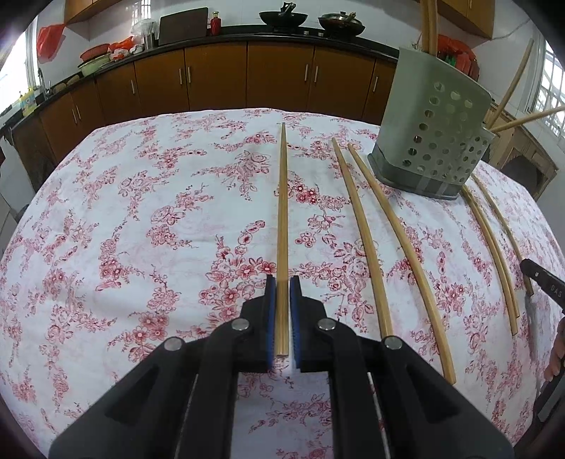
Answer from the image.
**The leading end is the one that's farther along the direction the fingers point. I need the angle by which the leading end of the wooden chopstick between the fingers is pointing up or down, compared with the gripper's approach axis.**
33° up

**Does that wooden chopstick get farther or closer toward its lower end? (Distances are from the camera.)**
closer

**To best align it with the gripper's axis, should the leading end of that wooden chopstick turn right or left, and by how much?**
turn it 1° left

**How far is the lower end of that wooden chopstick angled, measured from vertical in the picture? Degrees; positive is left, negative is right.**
0

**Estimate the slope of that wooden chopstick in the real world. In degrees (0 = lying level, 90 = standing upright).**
3°

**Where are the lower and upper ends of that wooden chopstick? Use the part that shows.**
(282,355) and (283,122)

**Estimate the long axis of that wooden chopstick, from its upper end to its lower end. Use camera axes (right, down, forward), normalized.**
(0.00, 0.75, -0.66)

